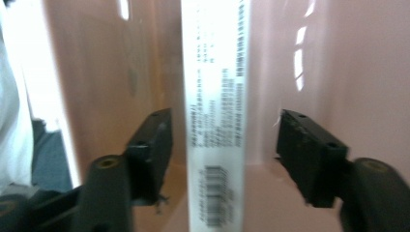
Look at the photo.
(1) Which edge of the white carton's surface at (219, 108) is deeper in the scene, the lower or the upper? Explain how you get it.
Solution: Normal (right, down, forward): (-0.02, 0.29, -0.96)
Result: Lower
